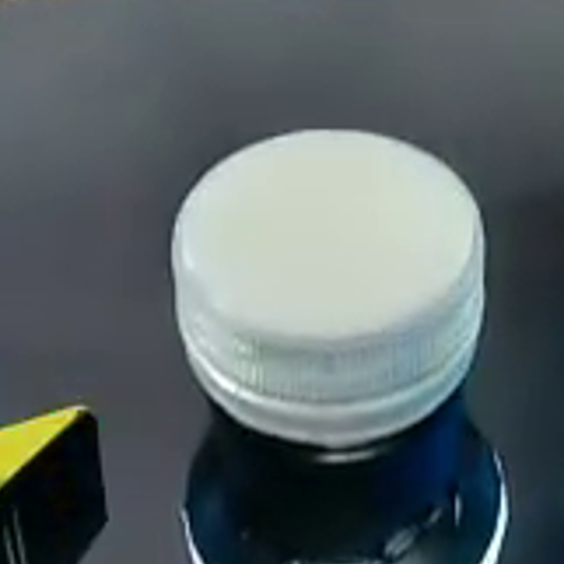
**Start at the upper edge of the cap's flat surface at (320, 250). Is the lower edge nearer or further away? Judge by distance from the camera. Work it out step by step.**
Normal (right, down, forward): x=-0.13, y=-0.63, z=-0.77
Result: nearer

